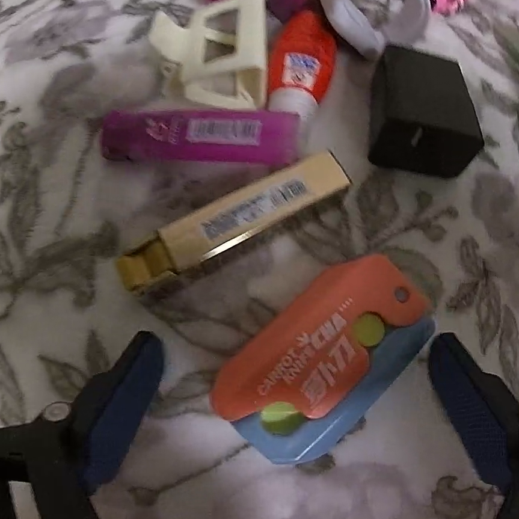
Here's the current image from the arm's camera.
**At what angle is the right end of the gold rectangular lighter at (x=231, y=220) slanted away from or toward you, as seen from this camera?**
7 degrees away

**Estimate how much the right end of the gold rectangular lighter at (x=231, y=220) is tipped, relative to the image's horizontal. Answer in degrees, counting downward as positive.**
-27

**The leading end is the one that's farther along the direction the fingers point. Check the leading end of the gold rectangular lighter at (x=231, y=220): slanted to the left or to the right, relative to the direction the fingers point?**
Right

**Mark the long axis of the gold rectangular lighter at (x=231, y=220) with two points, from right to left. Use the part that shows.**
(x=343, y=165) and (x=120, y=278)

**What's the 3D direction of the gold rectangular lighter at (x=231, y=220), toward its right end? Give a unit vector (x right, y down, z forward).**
x=0.87, y=-0.47, z=0.13

